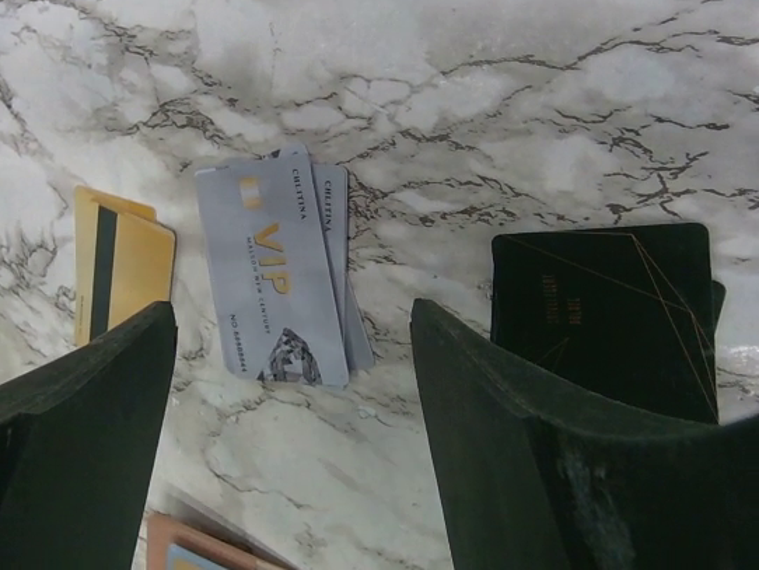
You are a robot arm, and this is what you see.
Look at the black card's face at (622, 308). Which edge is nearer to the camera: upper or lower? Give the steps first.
Normal (right, down, forward): [-0.41, 0.27, -0.87]
Result: the upper edge

